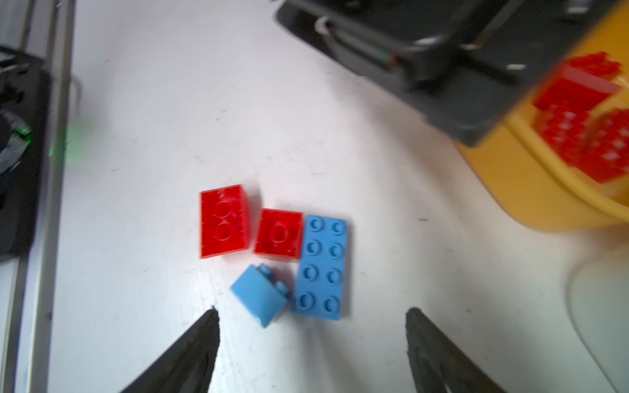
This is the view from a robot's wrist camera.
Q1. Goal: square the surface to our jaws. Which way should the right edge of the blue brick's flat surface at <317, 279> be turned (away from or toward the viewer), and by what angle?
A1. turn it 2° toward the viewer

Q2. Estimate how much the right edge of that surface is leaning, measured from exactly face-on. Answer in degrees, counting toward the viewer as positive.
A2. -3

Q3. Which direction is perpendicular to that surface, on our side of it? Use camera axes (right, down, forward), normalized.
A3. (0.05, -0.39, -0.92)

